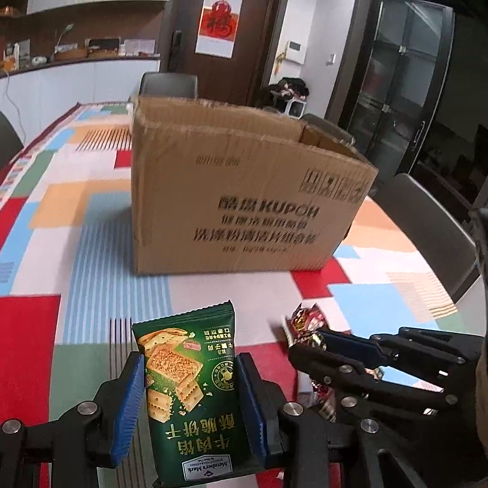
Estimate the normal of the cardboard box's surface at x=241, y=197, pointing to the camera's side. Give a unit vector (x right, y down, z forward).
(0.30, 0.66, -0.69)
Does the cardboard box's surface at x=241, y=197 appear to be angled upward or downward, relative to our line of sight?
Downward
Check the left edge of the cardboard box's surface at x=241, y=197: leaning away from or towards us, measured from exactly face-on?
Towards us
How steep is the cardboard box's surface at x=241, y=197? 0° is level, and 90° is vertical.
89 deg
